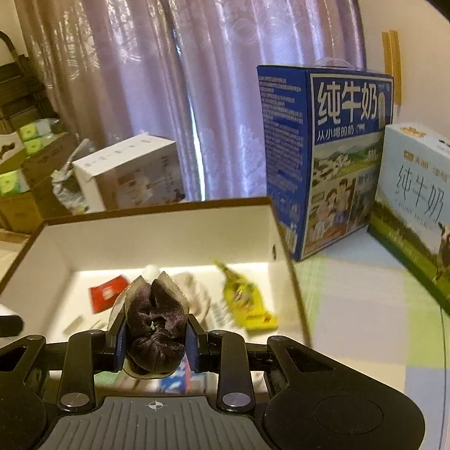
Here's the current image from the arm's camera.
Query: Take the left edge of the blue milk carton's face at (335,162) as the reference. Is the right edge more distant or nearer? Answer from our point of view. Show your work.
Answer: Normal (right, down, forward): x=0.48, y=0.49, z=-0.73
Result: More distant.
